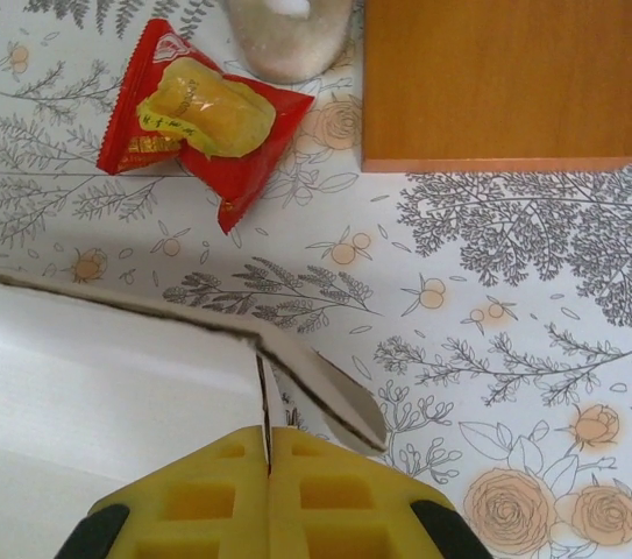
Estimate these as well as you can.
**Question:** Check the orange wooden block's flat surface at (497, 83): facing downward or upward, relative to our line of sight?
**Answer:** upward

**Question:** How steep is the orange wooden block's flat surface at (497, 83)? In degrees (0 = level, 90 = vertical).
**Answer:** 1 degree

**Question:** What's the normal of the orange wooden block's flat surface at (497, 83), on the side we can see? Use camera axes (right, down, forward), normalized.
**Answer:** (-0.03, -0.09, -1.00)

